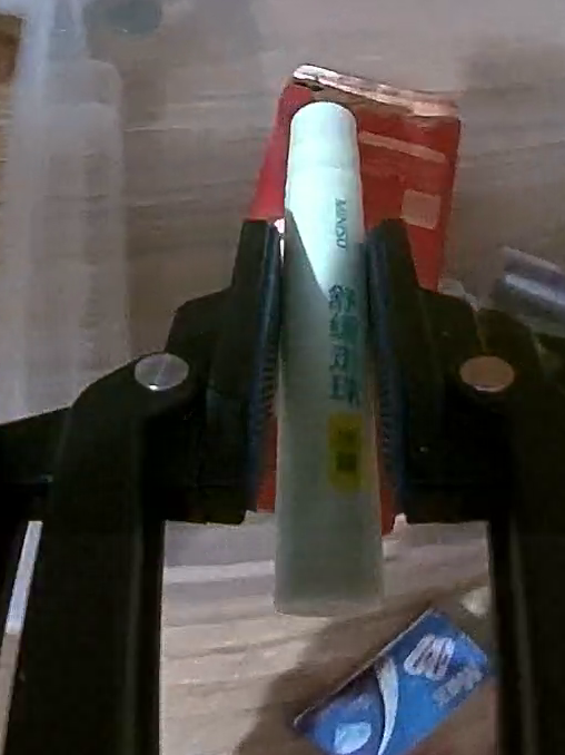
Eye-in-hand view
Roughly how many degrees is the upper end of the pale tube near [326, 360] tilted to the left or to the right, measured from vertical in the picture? left by 1°
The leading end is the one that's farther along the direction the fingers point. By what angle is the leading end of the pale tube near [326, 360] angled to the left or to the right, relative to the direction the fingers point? left by 1°
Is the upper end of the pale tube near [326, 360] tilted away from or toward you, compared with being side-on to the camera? away
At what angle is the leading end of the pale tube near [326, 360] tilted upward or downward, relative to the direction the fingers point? up by 34°
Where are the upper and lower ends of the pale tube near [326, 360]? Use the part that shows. [321, 101] and [333, 614]
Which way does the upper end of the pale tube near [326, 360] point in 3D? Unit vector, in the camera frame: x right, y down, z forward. x=0.01, y=-0.97, z=0.26
